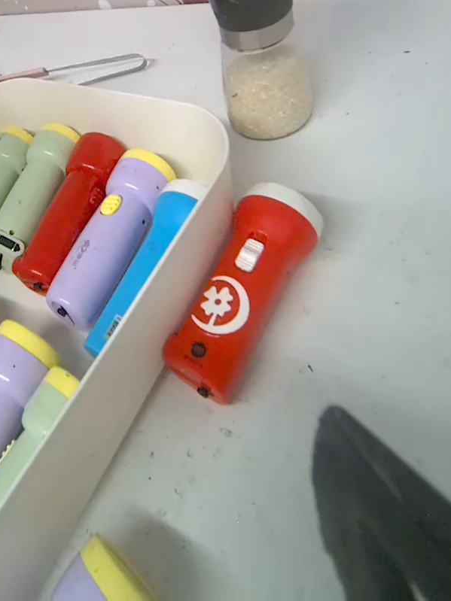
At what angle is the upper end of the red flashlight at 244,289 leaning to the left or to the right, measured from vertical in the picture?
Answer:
27° right
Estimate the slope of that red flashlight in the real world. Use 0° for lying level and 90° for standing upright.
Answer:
7°
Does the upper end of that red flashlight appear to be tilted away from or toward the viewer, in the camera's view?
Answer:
away
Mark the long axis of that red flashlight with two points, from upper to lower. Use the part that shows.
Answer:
294,189 and 193,390
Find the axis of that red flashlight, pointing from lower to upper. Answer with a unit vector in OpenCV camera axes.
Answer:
(0.47, -0.82, 0.31)
